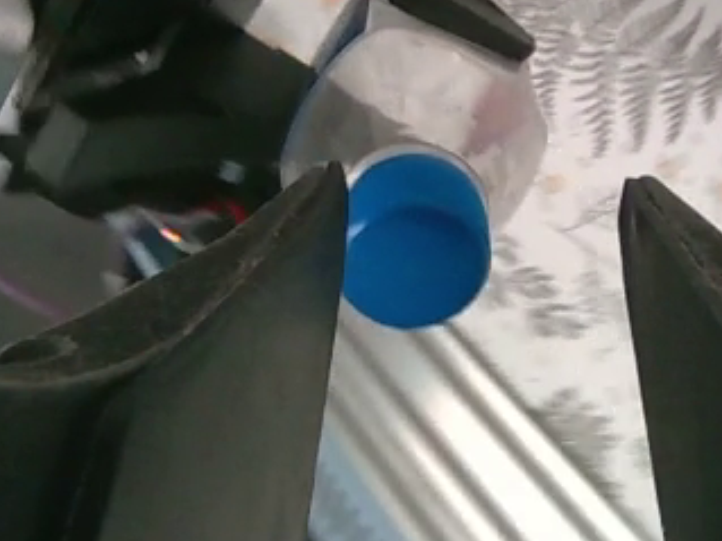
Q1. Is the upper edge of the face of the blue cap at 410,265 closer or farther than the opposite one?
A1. closer

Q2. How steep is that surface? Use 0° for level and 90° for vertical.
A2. 44°

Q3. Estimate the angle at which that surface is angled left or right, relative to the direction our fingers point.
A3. right by 3°

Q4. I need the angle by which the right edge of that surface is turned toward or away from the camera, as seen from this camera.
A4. toward by 3°

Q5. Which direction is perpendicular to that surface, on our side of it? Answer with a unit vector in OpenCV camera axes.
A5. [-0.10, 0.41, -0.91]

